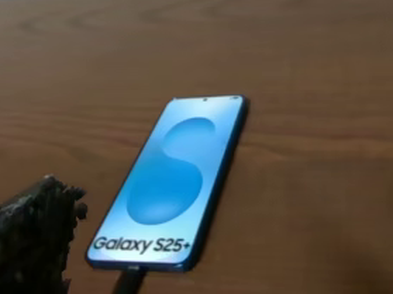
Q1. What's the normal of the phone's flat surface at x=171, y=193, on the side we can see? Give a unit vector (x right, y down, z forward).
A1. x=-0.29, y=-0.70, z=-0.65

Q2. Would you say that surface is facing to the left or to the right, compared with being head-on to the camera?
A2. to the left

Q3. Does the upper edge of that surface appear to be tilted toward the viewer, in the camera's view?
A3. no

